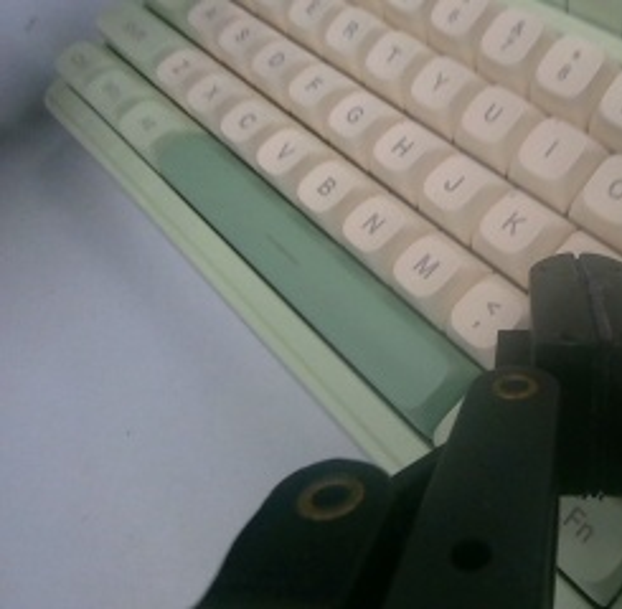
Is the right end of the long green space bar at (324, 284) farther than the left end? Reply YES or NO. NO
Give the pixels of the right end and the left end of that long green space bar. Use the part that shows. (458, 403) and (164, 140)
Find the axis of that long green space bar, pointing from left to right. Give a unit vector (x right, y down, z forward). [0.54, 0.54, -0.65]
